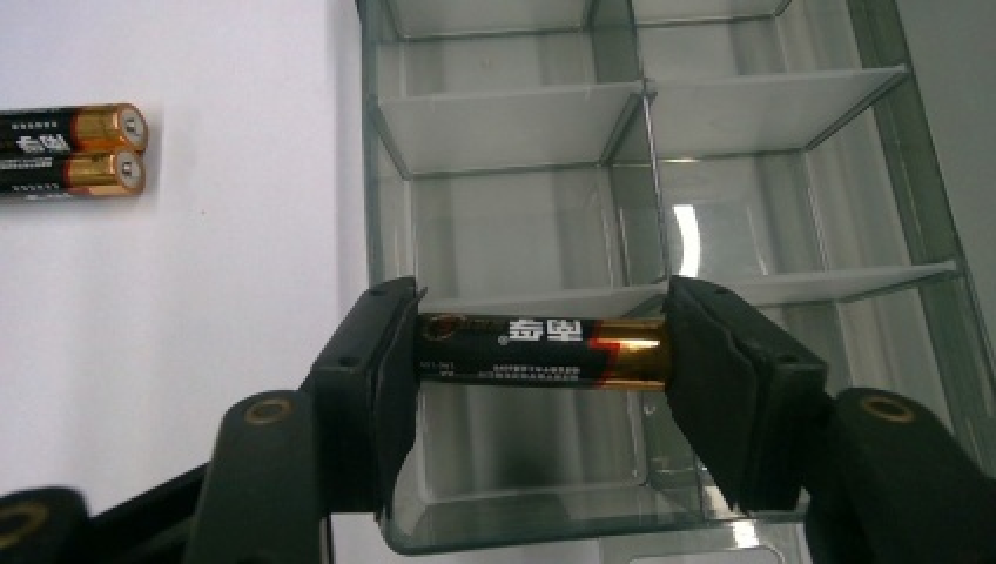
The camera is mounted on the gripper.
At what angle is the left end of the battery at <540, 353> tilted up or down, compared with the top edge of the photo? up by 3 deg
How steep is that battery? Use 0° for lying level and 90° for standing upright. 3 deg
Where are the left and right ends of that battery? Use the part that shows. <415, 347> and <670, 358>
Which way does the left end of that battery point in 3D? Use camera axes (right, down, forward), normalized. [-1.00, -0.04, 0.07]
